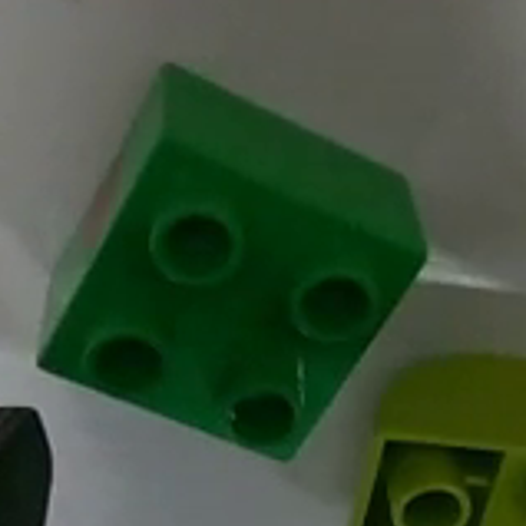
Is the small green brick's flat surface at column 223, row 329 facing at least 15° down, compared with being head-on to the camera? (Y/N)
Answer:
Y
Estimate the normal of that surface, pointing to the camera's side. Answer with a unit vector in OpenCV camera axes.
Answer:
[0.04, 0.51, -0.86]
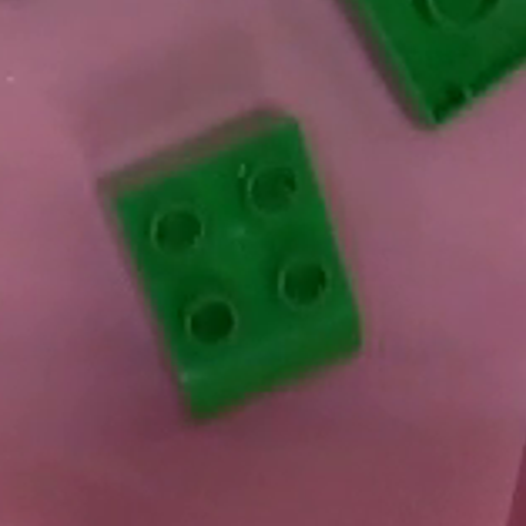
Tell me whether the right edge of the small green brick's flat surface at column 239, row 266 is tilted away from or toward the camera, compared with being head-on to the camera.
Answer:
away from the camera
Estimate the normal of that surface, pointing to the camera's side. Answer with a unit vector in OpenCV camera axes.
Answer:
[0.27, 0.13, -0.96]
